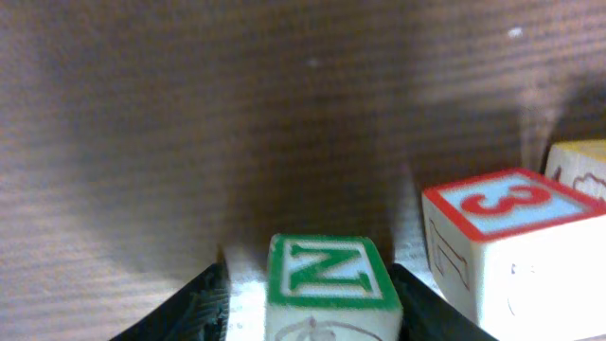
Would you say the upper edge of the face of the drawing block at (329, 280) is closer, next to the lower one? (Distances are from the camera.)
No.

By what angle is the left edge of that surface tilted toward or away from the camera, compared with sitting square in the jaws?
Toward by 3 degrees.

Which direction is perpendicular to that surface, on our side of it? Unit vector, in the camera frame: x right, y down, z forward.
x=0.06, y=-0.92, z=-0.39

